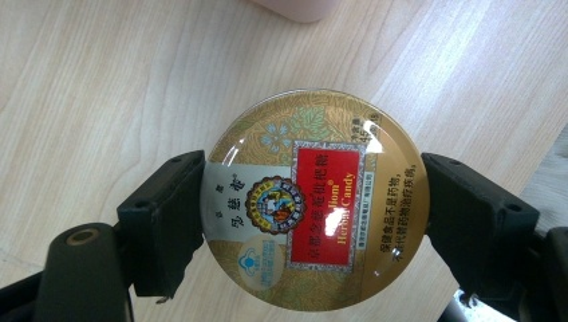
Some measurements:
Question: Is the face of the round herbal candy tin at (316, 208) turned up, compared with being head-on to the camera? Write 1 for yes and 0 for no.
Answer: 0

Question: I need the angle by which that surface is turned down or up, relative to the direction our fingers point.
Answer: 8 deg up

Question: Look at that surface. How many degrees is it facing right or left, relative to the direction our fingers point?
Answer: 3 deg left

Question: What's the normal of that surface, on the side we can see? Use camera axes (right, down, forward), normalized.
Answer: [-0.04, 0.16, -0.99]

